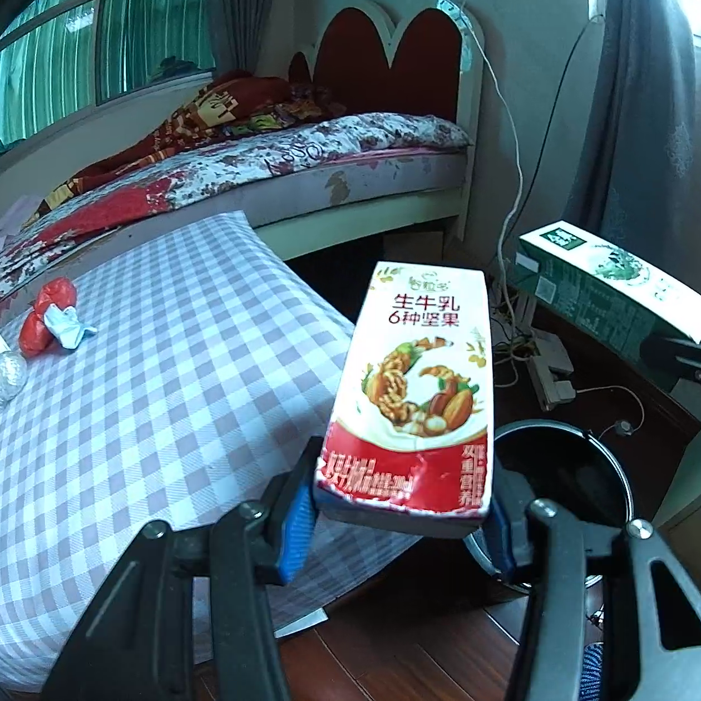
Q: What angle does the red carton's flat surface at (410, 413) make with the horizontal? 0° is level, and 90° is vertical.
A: 7°
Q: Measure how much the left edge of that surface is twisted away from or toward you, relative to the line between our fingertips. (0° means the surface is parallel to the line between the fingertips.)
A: away by 5°
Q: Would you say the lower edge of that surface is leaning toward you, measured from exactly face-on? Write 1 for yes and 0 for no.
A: 1
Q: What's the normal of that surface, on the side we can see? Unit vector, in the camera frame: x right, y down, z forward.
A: x=-0.17, y=-0.66, z=-0.73
